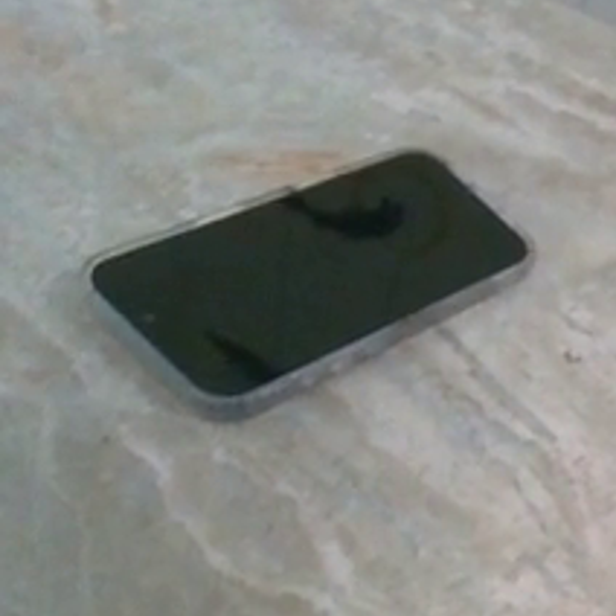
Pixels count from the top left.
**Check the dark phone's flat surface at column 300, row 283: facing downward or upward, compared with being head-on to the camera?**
Up.

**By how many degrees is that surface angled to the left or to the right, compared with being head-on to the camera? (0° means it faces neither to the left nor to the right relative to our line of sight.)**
Right by 4°.

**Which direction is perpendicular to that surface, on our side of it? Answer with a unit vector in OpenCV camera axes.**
x=0.06, y=-0.65, z=-0.76

